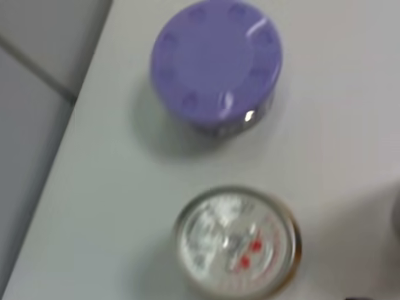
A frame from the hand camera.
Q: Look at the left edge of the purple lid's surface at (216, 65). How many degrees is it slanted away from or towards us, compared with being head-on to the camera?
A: 6° away from us
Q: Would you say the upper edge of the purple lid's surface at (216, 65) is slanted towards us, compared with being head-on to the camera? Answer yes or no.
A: No
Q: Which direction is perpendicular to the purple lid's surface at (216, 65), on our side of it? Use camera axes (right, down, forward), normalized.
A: x=-0.12, y=-0.22, z=-0.97
